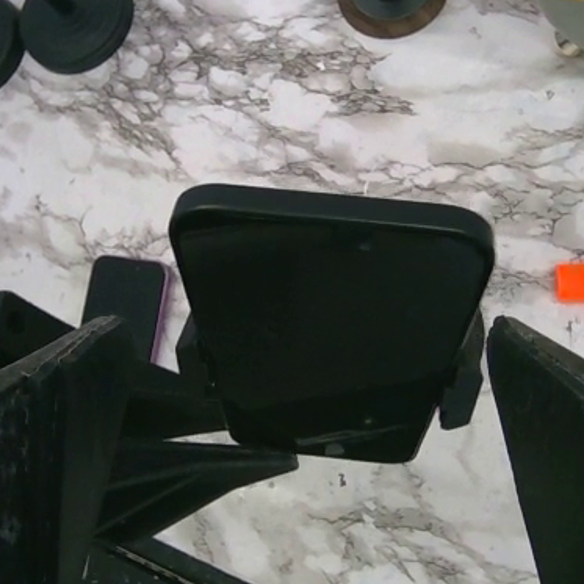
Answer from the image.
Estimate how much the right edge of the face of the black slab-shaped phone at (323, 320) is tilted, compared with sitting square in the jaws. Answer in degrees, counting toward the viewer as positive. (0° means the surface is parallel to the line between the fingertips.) 4
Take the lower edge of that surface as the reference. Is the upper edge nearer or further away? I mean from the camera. nearer
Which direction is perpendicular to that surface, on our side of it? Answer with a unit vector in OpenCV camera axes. (-0.10, 0.79, -0.61)
